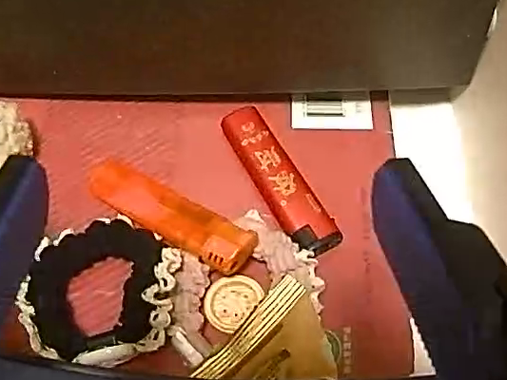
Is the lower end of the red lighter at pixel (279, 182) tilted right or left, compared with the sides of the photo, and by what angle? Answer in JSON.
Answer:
{"direction": "right", "degrees": 33}
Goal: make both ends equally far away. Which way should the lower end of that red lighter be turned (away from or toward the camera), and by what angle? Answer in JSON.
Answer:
{"turn": "away", "degrees": 23}
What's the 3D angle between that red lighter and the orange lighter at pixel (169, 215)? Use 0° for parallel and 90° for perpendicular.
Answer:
28 degrees
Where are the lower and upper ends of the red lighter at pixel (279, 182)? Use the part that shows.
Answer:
(326, 252) and (233, 111)
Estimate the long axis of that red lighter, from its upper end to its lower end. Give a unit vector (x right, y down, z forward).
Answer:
[0.48, 0.78, -0.40]
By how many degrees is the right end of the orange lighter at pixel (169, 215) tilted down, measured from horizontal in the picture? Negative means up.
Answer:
32
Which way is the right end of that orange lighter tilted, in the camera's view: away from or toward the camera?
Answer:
toward
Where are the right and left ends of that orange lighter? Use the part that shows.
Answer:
(247, 260) and (93, 166)
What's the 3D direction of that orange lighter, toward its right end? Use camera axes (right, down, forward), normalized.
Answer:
[0.81, 0.43, -0.40]
